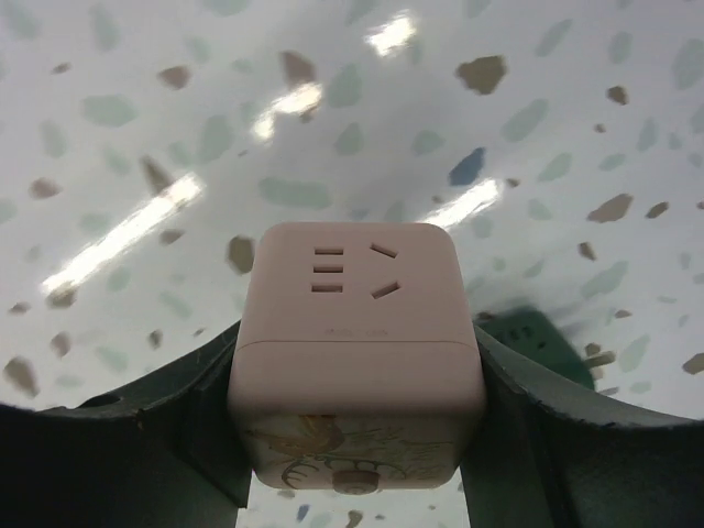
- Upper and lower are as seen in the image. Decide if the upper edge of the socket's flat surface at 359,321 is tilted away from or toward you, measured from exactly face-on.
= Away
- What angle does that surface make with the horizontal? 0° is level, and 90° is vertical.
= 67°
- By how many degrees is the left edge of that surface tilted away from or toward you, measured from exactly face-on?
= 5° toward
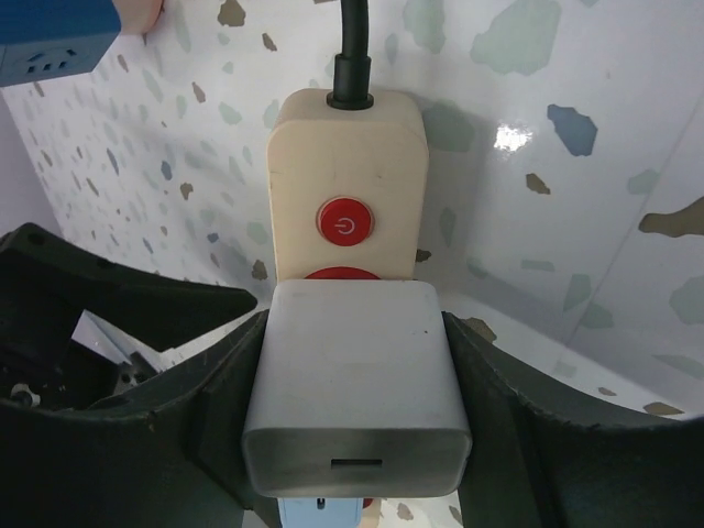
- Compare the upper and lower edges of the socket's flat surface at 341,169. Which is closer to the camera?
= Upper
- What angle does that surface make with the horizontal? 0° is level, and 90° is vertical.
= 39°
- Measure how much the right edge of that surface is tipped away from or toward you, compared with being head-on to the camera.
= 4° toward
